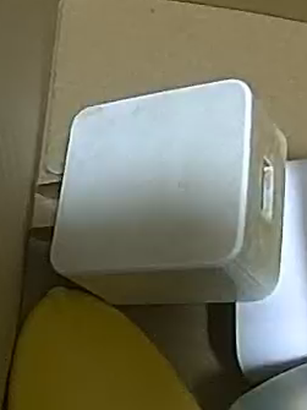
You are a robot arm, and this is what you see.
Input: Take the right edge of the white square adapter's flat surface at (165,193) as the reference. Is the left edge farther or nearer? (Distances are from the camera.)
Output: Farther.
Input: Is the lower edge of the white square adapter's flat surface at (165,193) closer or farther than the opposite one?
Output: Closer.
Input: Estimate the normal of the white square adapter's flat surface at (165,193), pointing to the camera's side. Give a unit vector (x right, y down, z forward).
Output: x=-0.48, y=-0.36, z=-0.80
